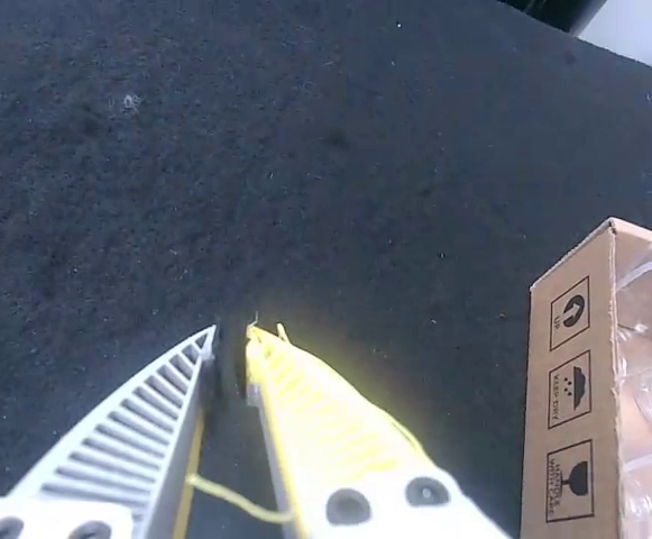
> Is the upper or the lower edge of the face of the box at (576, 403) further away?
upper
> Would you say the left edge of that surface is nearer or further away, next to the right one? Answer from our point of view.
further away
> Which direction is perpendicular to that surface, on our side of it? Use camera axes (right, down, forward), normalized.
(-0.94, -0.34, -0.05)
